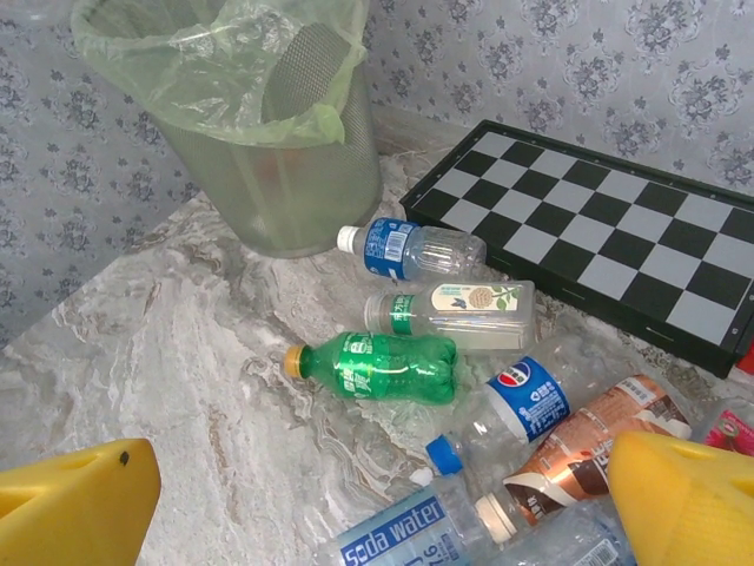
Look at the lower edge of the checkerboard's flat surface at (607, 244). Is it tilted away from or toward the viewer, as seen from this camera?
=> toward
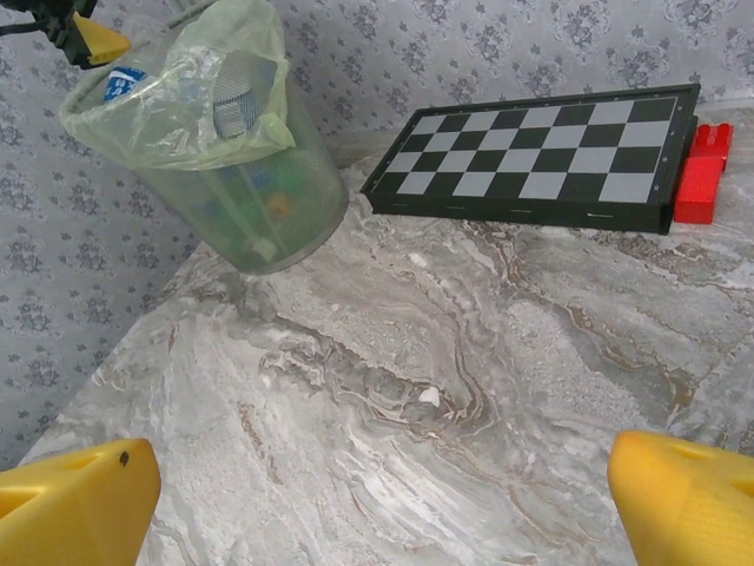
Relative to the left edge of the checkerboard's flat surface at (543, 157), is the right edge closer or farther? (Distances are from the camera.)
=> closer
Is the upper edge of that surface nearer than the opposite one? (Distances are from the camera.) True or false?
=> false
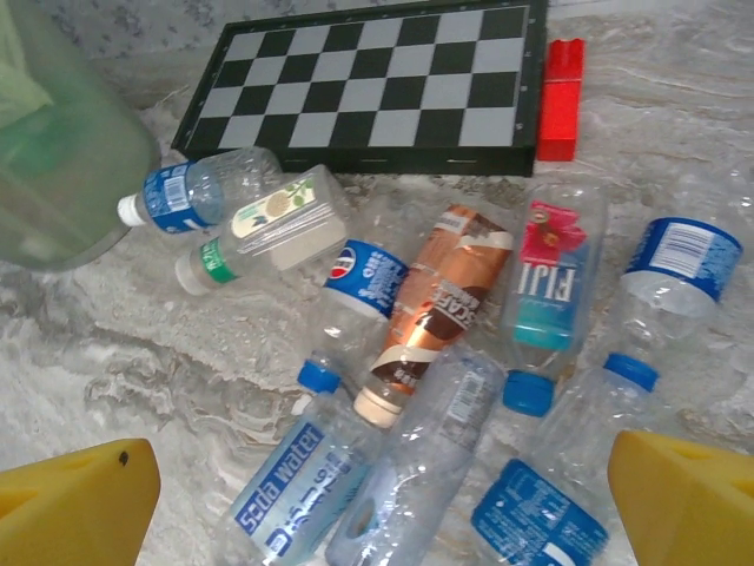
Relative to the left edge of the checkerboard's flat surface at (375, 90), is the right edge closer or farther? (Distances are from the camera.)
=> closer
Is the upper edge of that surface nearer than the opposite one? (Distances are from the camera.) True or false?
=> false
